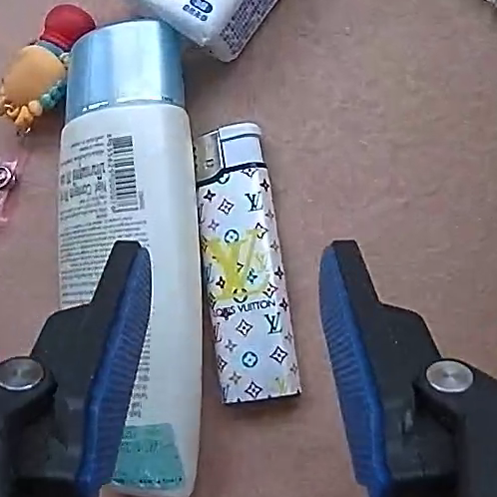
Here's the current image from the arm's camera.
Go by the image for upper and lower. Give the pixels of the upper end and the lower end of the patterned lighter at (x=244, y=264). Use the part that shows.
(x=223, y=124) and (x=265, y=403)
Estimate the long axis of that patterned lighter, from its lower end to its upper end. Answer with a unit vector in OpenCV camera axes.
(-0.15, -0.97, 0.19)
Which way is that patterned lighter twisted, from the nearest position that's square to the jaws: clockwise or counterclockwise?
counterclockwise
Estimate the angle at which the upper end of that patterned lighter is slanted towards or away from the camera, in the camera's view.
10 deg away
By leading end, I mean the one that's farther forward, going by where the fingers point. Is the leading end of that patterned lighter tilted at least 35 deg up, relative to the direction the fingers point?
yes
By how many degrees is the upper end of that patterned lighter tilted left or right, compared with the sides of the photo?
9 deg left
